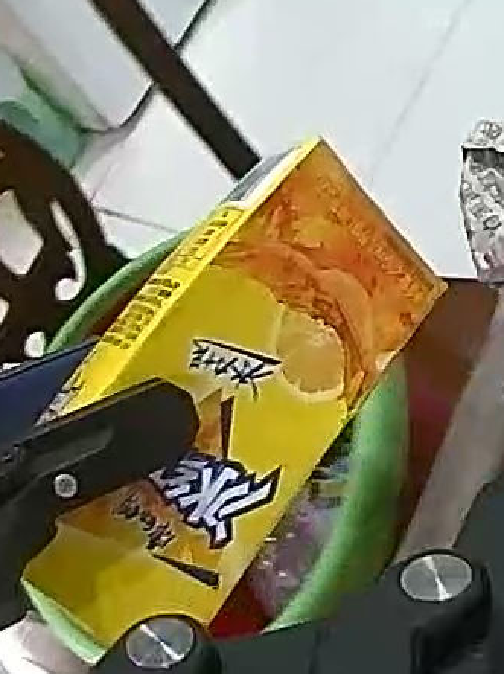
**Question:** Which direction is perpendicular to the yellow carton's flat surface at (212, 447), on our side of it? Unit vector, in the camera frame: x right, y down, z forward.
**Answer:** (0.41, 0.03, -0.91)

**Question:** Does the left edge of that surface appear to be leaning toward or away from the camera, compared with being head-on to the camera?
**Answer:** Toward the camera.

